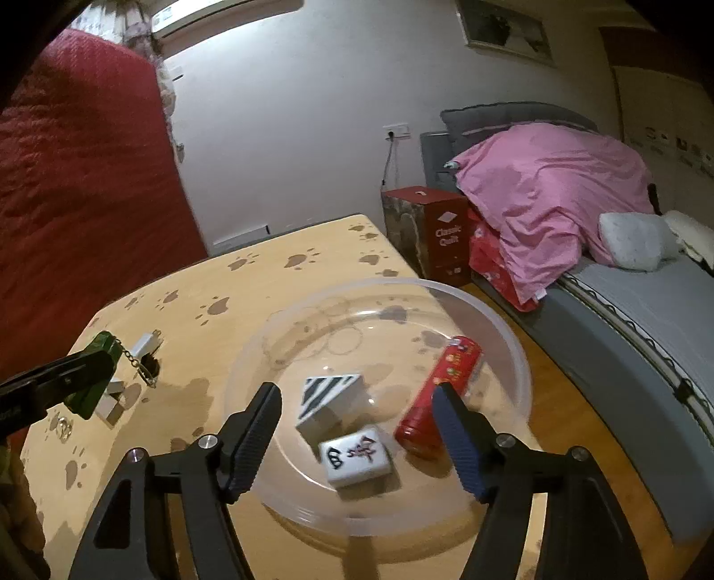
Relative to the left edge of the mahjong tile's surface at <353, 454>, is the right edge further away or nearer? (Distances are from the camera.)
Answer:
Nearer.
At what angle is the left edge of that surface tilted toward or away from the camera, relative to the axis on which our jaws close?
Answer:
Away by 11°.
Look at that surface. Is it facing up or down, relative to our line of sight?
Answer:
Up.
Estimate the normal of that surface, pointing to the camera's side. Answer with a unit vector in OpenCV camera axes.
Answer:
[-0.19, -0.81, -0.55]
